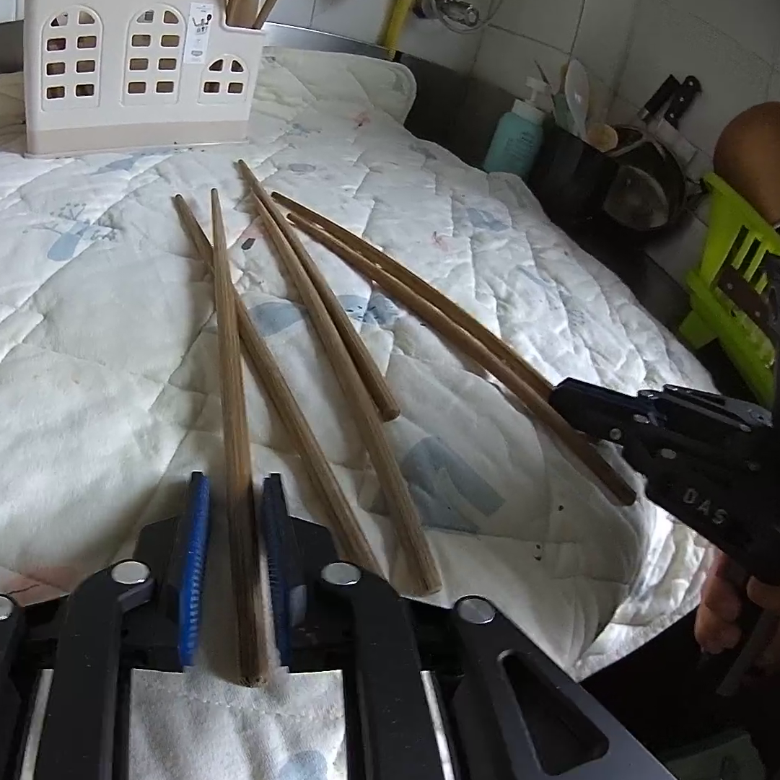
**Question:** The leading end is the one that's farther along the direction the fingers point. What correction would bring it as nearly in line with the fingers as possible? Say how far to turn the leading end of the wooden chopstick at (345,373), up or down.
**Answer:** turn it 33 degrees down

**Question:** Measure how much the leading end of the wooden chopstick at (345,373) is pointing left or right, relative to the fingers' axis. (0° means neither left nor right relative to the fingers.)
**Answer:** 12 degrees left

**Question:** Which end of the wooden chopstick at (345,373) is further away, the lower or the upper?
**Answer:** the upper end

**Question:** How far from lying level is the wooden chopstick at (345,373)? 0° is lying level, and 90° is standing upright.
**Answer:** 0 degrees

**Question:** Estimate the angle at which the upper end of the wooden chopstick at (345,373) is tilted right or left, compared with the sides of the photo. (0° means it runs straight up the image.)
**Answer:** 24 degrees left

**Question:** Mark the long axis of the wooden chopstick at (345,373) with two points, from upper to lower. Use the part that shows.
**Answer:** (239,161) and (433,591)

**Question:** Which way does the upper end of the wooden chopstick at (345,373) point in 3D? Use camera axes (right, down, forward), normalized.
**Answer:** x=-0.39, y=-0.76, z=0.53

